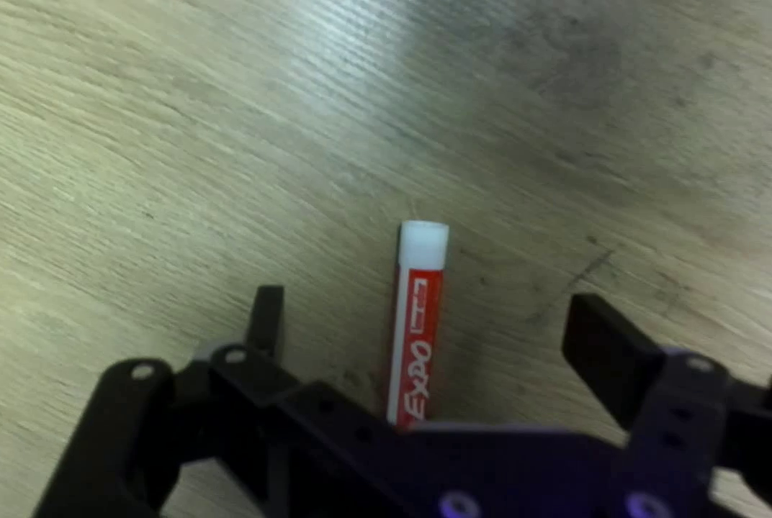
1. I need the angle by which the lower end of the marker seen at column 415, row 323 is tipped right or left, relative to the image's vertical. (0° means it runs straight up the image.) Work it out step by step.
Ends: lower column 403, row 428; upper column 426, row 221
Result: left by 7°
